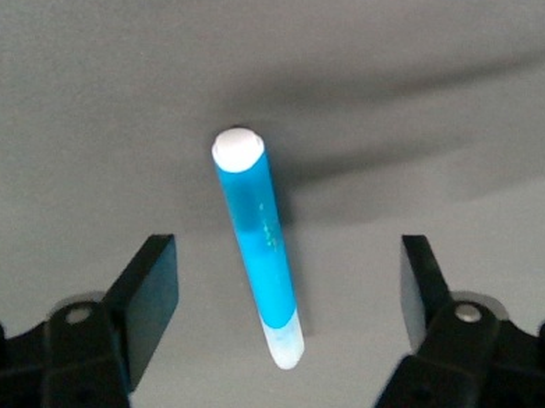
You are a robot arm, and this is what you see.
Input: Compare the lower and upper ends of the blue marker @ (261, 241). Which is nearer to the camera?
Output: upper
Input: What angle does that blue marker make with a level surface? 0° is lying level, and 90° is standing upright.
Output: 1°
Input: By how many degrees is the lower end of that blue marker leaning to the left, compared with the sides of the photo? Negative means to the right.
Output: -13
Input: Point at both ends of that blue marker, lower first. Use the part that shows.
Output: (290, 368) and (235, 127)
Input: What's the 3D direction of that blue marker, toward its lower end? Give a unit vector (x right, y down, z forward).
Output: x=0.13, y=0.65, z=0.75
